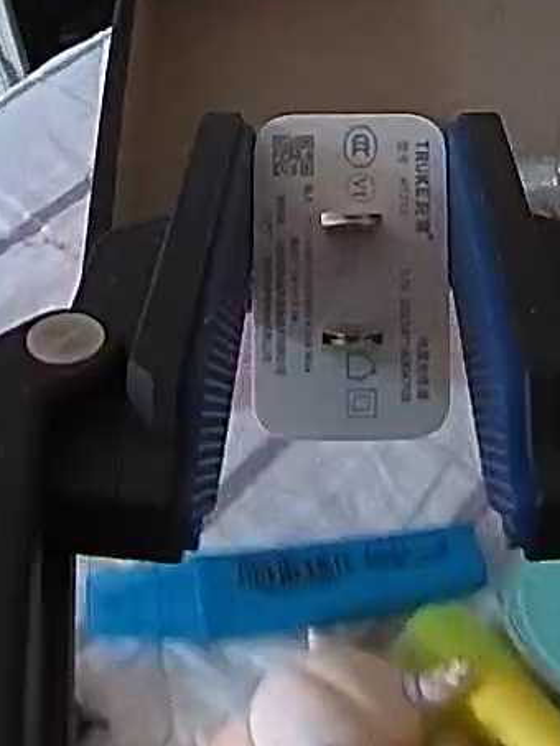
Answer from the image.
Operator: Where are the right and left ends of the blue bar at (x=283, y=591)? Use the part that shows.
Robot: (x=488, y=553) and (x=76, y=611)
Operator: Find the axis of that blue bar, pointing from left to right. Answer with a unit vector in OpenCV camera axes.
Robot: x=0.99, y=-0.15, z=0.06
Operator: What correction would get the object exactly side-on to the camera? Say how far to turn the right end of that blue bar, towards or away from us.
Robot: Turn it 1 degree towards us
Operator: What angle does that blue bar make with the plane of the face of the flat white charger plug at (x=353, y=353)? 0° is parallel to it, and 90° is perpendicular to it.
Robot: 15 degrees
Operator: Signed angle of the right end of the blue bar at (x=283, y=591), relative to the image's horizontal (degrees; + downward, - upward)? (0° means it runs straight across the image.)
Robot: -8
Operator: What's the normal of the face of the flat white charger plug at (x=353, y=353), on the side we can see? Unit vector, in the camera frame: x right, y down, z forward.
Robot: x=-0.14, y=0.49, z=-0.86
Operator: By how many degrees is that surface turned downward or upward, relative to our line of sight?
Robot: 29 degrees down
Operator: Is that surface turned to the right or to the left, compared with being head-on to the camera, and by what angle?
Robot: 4 degrees left
